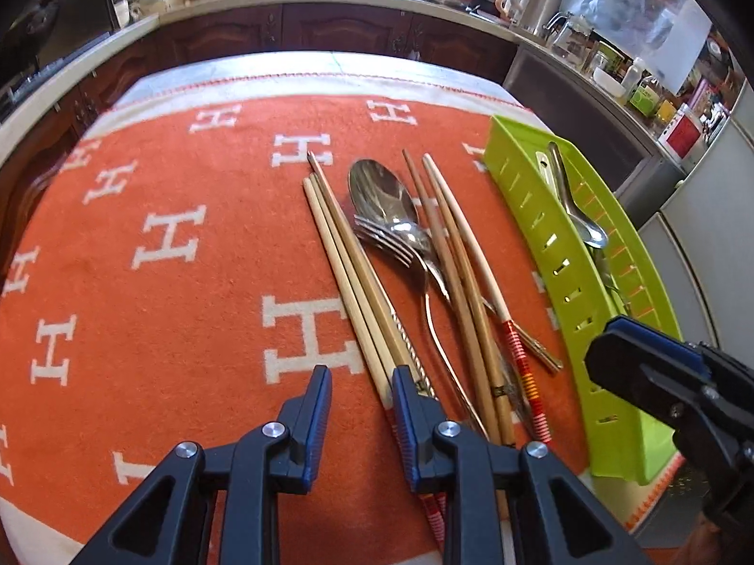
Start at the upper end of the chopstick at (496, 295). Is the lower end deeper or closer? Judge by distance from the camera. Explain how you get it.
Ends: lower (544, 443); upper (424, 154)
Axis, upper to lower (right, down, forward): x=0.22, y=0.84, z=-0.49
Result: closer

